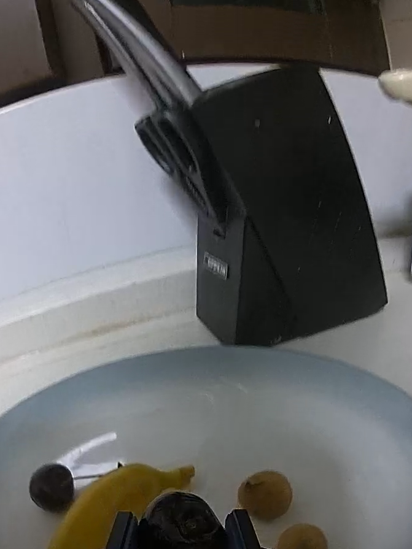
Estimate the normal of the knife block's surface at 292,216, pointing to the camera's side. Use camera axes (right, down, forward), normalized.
x=0.37, y=0.33, z=-0.87

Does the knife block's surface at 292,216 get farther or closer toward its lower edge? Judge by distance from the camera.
farther

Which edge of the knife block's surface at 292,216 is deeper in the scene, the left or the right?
right

